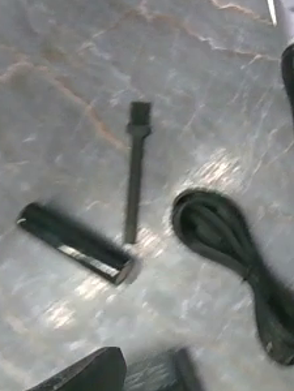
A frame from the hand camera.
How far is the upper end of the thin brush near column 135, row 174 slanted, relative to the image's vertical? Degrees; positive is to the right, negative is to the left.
4
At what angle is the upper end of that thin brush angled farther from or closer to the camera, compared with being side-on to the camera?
5° farther
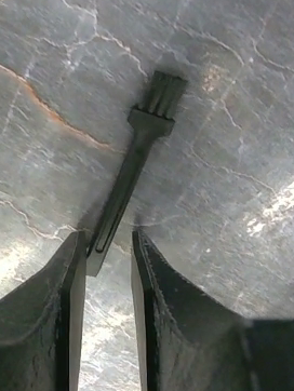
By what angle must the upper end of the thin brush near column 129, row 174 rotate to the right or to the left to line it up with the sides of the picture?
turn it 23° left
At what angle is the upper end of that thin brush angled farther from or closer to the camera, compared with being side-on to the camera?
29° closer
